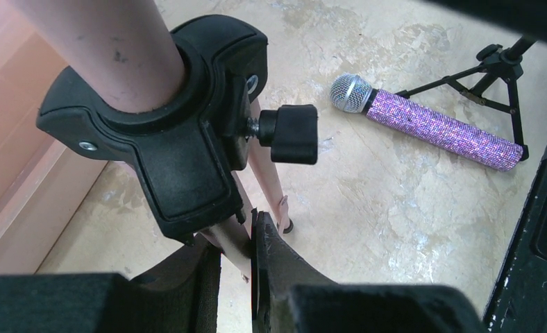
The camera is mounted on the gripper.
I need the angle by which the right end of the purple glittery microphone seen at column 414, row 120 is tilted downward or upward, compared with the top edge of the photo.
22° downward
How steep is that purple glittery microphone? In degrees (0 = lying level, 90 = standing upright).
3°
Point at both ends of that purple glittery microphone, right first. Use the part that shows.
column 517, row 162 and column 331, row 86
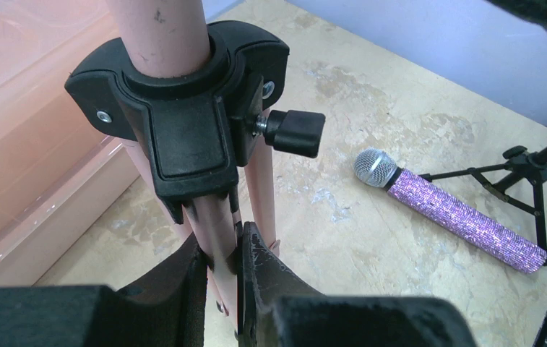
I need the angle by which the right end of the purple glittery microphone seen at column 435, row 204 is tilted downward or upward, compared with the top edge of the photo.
31° downward
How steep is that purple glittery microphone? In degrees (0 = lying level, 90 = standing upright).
3°
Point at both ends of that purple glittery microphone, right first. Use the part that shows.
column 540, row 266 and column 356, row 157
